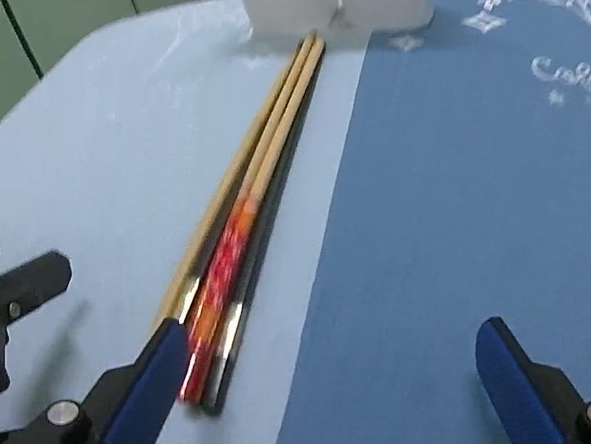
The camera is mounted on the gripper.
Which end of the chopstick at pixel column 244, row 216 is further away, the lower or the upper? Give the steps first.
Ends: lower column 178, row 400; upper column 320, row 36
Axis, upper to lower (right, down, forward): [-0.23, 0.76, -0.61]
Result: the upper end

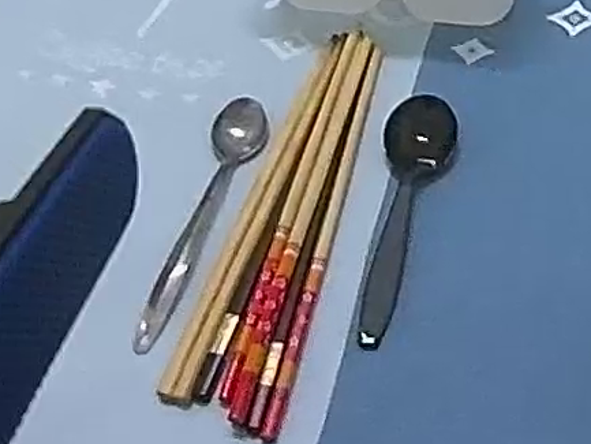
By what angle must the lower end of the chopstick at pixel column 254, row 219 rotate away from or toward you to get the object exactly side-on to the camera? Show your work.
Ends: lower column 172, row 404; upper column 341, row 32
Axis, upper to lower (right, down, forward): [-0.31, 0.76, -0.57]
Result: turn it away from me by 36°

